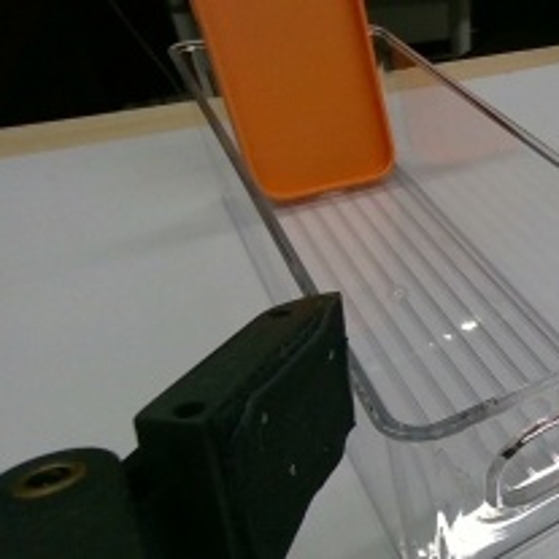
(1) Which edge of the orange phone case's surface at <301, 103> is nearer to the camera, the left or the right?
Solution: the left edge
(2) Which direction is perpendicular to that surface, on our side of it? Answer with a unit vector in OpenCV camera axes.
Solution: x=0.14, y=0.19, z=-0.97
